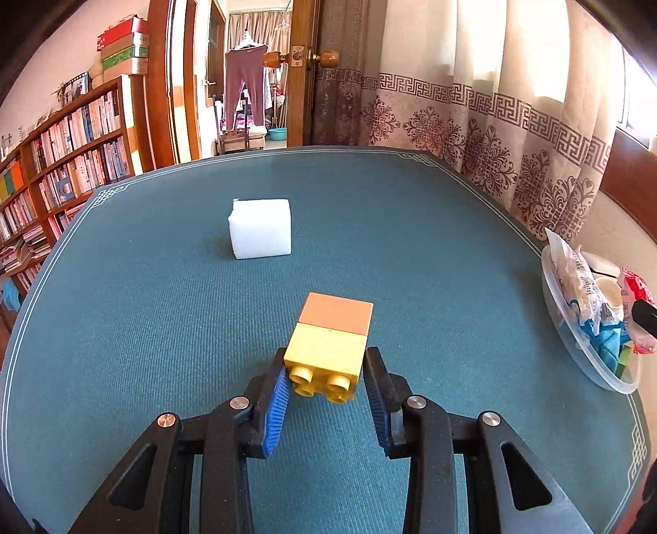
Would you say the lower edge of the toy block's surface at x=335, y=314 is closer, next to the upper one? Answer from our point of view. yes
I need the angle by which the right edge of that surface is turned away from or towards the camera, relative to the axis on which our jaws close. 0 deg
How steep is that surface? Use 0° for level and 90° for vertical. 4 deg
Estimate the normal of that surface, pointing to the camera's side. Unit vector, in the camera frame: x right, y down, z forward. (0.00, -0.72, -0.70)
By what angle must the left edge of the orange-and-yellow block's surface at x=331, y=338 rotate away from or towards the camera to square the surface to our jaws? 0 deg
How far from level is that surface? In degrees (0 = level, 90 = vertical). 3 deg
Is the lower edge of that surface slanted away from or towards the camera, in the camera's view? towards
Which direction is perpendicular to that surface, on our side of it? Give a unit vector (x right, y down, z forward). (0.01, -0.73, -0.69)
